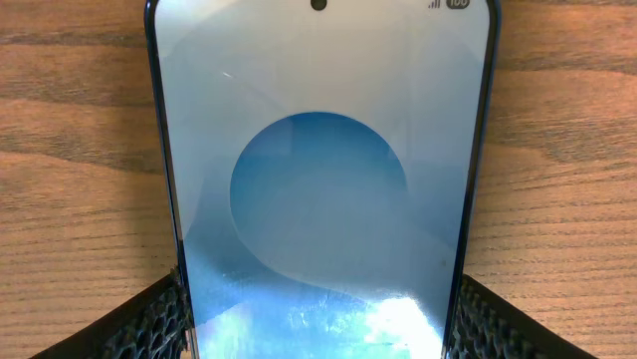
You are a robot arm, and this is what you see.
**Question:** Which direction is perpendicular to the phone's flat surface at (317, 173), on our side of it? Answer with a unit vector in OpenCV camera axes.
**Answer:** (-0.02, 0.30, -0.95)

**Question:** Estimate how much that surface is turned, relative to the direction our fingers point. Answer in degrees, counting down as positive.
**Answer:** -9

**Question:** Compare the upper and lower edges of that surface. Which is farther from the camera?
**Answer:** lower

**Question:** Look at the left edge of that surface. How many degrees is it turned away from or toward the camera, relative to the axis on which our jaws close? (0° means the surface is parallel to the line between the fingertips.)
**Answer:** away by 1 degree

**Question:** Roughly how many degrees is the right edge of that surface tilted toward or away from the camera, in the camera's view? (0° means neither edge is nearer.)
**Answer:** toward by 2 degrees

